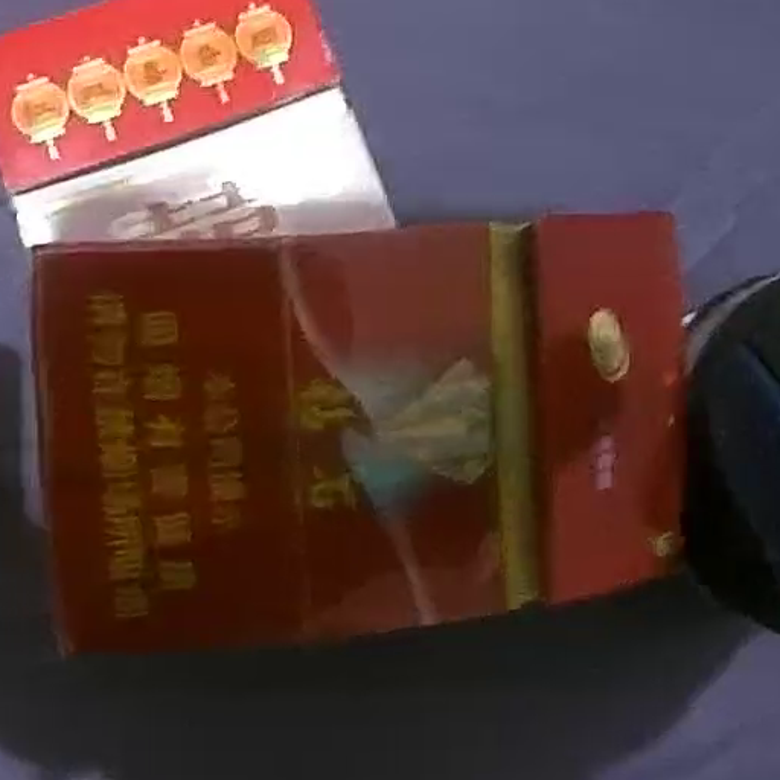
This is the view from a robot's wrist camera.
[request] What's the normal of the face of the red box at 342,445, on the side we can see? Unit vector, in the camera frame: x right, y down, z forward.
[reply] x=0.21, y=0.07, z=-0.97
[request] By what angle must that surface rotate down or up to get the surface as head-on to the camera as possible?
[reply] Turn it 8 degrees up.
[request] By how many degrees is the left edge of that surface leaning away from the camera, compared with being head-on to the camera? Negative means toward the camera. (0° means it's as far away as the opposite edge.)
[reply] -9
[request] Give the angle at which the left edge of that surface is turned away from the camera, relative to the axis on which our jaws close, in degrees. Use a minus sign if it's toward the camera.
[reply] -7
